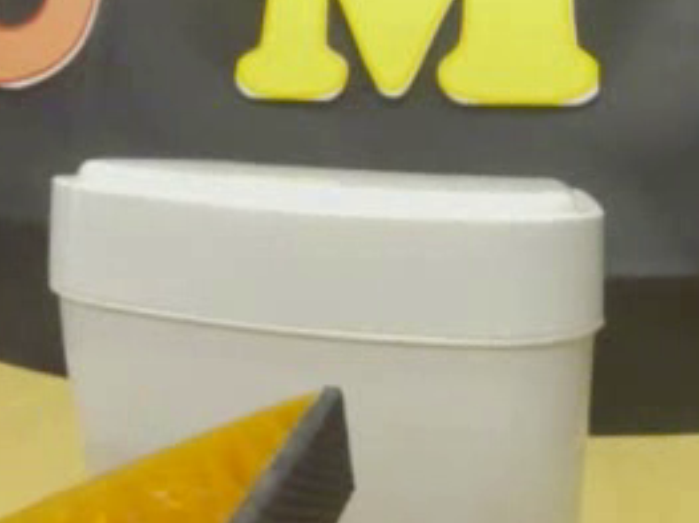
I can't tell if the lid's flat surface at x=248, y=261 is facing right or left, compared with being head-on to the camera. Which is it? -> Left
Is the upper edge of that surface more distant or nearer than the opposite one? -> Nearer
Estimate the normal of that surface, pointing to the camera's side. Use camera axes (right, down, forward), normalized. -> [-0.16, 0.19, -0.97]
